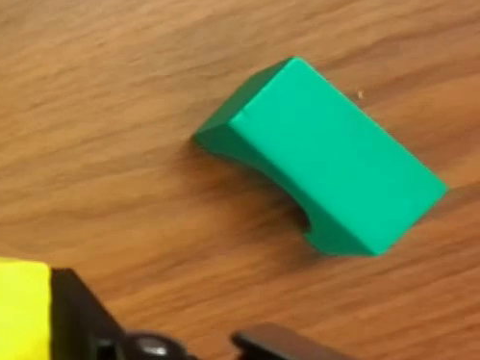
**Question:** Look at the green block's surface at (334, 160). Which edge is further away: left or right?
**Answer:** The right edge.

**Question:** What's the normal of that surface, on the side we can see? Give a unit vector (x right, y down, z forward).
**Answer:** x=0.37, y=-0.08, z=-0.93

